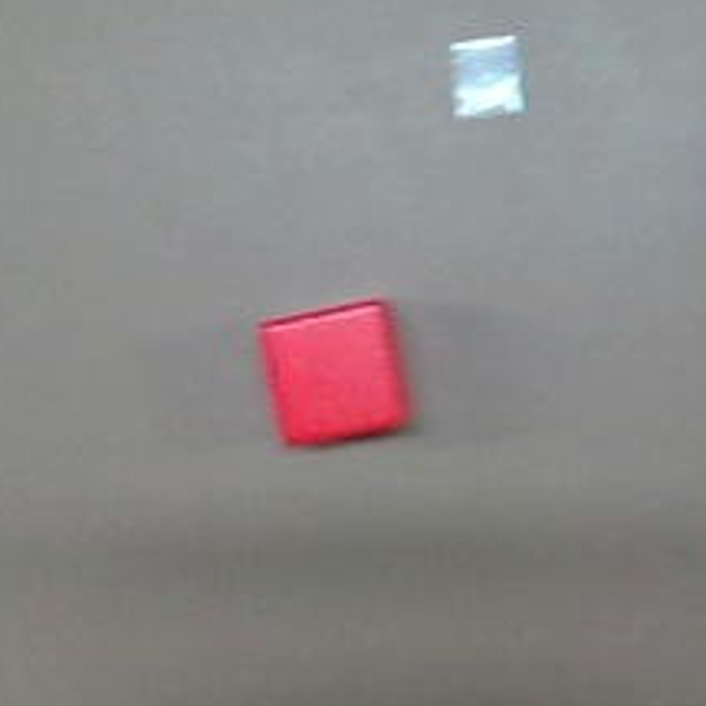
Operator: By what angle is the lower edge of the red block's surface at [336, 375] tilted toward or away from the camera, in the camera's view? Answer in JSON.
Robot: {"direction": "away", "degrees": 7}
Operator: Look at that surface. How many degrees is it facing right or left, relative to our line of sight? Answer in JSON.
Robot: {"direction": "left", "degrees": 8}
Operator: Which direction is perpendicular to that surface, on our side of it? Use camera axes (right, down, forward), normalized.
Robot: (-0.13, 0.10, -0.99)
